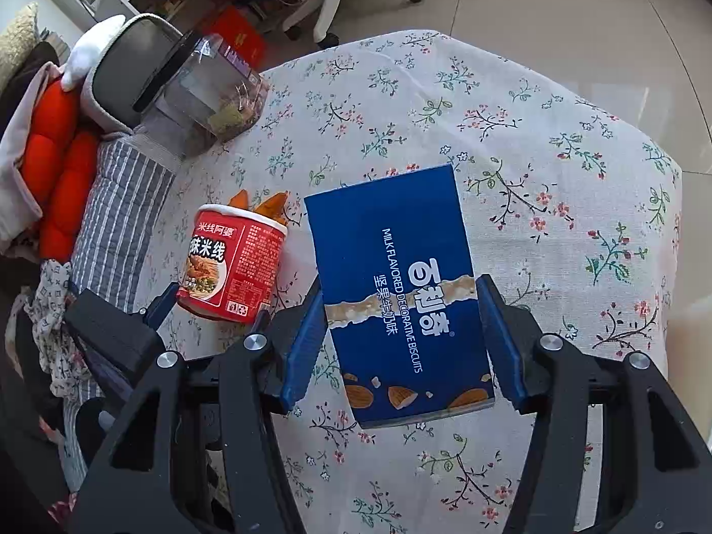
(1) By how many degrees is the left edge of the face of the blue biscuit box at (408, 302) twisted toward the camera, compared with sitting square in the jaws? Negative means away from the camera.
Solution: -3
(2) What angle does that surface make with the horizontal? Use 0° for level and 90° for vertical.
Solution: 26°
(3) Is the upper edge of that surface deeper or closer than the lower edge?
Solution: closer
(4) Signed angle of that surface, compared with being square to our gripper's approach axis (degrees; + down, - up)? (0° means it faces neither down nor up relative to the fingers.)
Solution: -21
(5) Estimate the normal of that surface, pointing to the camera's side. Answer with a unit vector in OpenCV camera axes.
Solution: x=-0.20, y=0.08, z=-0.98
